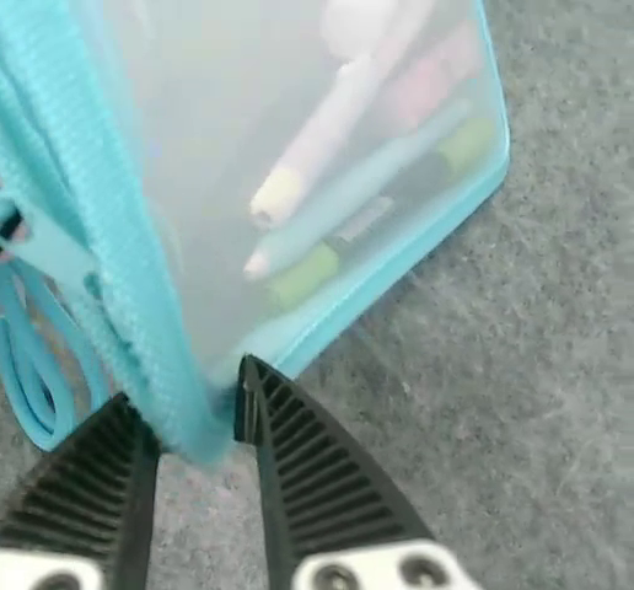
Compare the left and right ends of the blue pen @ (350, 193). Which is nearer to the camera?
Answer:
Left.
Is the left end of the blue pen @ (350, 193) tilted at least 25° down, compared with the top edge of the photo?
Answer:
Yes.
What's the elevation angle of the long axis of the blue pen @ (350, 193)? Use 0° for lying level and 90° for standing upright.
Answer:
20°.
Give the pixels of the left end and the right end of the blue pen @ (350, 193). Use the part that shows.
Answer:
(245, 275) and (470, 100)
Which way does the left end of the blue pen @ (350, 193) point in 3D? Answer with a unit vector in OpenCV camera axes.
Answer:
[-0.61, 0.55, -0.57]
